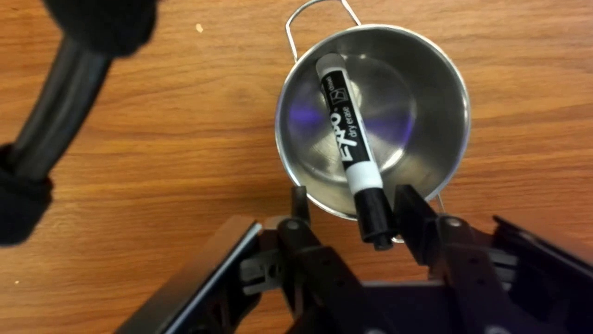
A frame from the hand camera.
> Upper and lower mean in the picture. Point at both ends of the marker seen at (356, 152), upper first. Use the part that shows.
(329, 54) and (383, 249)
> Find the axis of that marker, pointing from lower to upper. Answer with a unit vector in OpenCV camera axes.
x=-0.17, y=-0.90, z=0.40
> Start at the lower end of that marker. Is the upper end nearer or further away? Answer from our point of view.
Further away.
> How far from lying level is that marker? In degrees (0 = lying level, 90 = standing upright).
33 degrees.
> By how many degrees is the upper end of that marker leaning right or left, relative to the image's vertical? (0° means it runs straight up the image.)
Left by 15 degrees.
